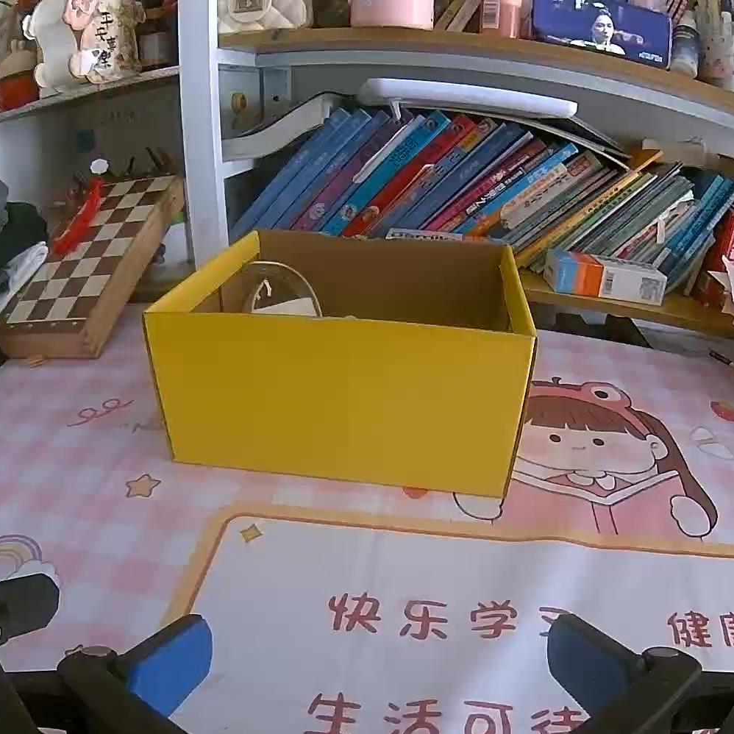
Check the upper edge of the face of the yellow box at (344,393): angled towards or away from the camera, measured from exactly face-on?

Towards the camera

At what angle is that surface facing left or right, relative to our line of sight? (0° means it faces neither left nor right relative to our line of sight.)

Left by 13°

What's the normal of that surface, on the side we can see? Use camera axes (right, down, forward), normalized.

[-0.16, 0.47, -0.87]

